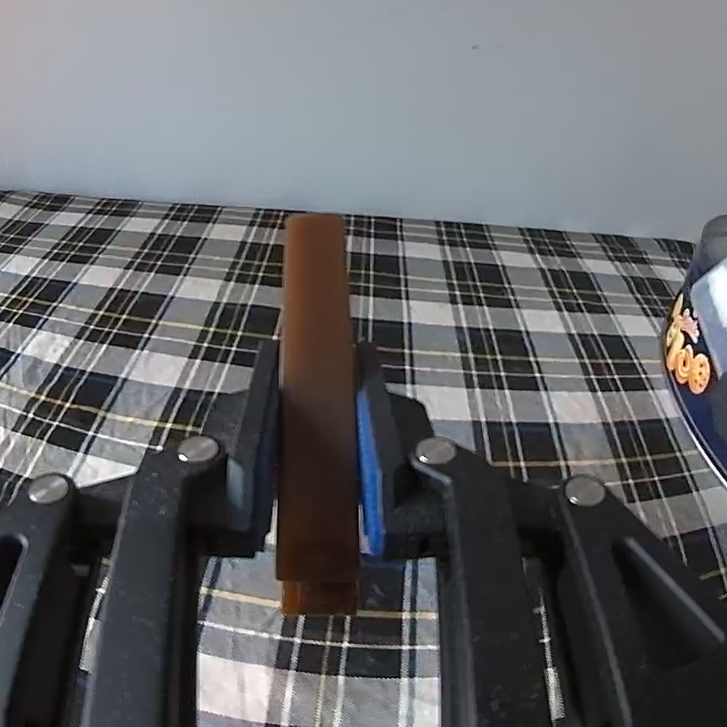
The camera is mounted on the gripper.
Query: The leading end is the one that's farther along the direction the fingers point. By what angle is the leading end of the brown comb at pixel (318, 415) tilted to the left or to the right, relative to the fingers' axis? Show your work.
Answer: Ends: upper (315, 214); lower (320, 612)
Axis, lower to upper (right, down, forward): (-0.06, -0.92, 0.39)
Fingers: (-0.10, -0.50, 0.86)
Result: left by 1°
